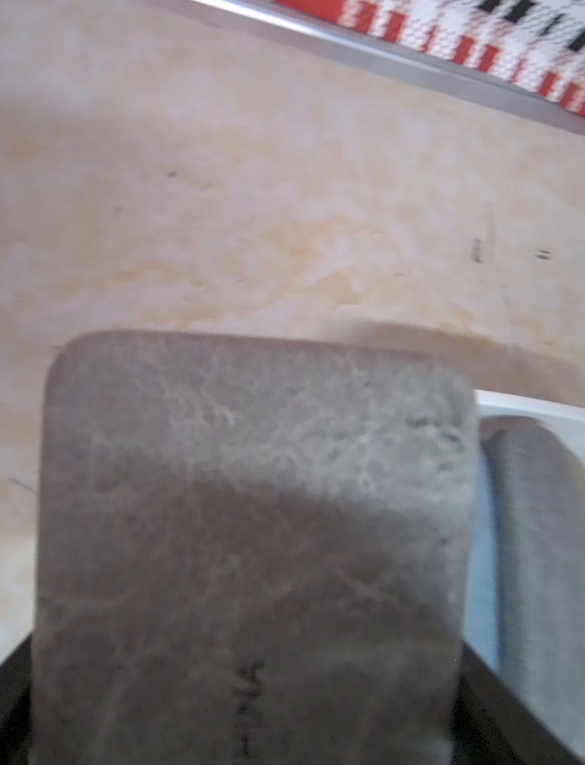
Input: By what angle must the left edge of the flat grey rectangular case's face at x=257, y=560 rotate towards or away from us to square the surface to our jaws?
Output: turn it away from us by 1°
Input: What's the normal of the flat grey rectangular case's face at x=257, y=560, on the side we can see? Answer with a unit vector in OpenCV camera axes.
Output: (0.15, 0.05, -0.99)
